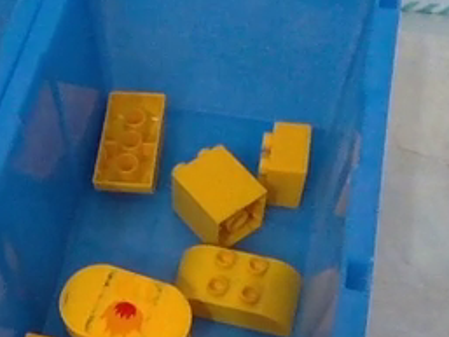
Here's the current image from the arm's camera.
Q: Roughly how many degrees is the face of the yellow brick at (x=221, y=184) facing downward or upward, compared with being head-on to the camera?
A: 34° upward.
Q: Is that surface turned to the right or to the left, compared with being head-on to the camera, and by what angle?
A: 1° to the right.
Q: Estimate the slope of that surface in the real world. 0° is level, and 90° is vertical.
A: 3°.
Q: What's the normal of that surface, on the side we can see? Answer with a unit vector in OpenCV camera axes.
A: x=0.02, y=-0.57, z=-0.82
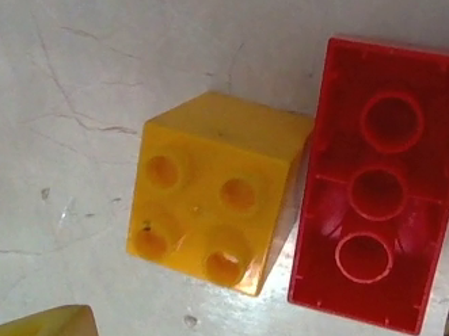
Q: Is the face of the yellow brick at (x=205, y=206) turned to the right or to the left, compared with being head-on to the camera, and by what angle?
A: 17° to the left.
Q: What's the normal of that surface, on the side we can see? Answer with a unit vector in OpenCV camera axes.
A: x=-0.25, y=0.27, z=-0.93
